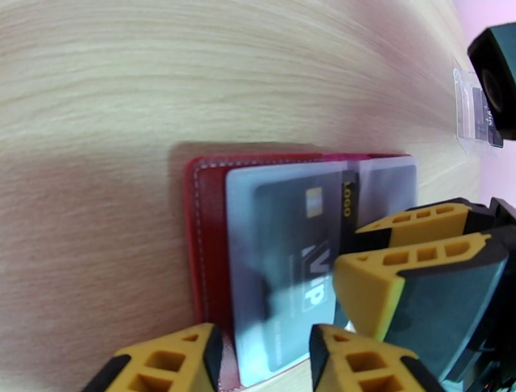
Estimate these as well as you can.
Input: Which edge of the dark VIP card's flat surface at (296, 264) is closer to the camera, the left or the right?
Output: the left edge
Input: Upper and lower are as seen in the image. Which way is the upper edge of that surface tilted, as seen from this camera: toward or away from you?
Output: toward me
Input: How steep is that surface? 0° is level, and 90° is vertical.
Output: 1 deg
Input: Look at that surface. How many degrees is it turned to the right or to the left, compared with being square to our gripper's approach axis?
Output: to the right by 35 deg
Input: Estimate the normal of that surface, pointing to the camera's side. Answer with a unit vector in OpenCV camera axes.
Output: (0.55, 0.11, -0.83)
